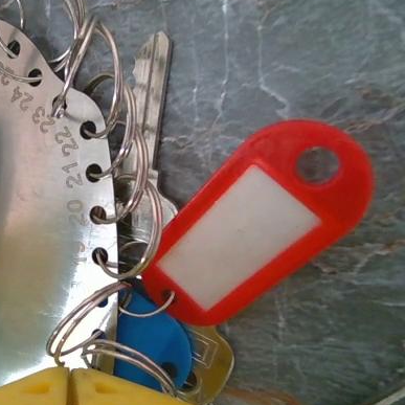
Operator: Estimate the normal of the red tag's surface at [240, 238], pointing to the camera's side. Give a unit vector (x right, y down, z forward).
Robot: x=-0.28, y=0.13, z=-0.95
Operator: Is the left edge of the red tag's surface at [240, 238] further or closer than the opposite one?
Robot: further
